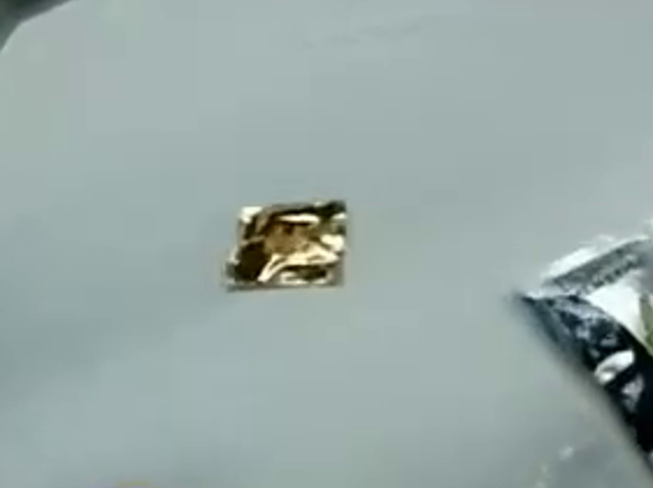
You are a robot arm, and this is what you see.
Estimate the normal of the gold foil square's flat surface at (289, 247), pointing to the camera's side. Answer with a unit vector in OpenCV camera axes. (-0.11, -0.69, -0.72)
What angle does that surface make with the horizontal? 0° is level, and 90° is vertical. 0 degrees
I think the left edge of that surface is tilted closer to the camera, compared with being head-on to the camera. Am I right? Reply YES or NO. NO
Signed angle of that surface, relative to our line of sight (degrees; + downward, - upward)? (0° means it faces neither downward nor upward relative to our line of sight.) -44
